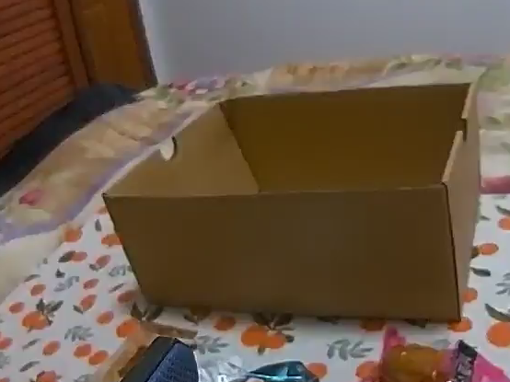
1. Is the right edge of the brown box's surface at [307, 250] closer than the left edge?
yes
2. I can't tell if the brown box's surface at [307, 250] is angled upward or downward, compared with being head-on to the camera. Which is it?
downward
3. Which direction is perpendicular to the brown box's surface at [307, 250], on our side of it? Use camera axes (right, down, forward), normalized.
[-0.37, 0.51, -0.78]
